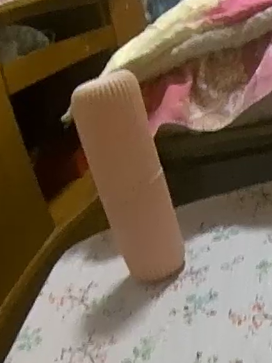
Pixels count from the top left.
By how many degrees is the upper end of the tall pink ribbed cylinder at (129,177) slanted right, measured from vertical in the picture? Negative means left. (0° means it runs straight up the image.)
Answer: -19
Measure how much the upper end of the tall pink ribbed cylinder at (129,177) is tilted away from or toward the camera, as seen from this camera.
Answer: 19° toward the camera
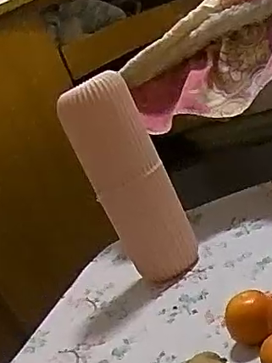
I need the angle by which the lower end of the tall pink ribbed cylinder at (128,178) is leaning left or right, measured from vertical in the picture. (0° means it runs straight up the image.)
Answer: 26° right
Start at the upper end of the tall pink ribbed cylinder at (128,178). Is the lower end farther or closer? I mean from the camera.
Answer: farther
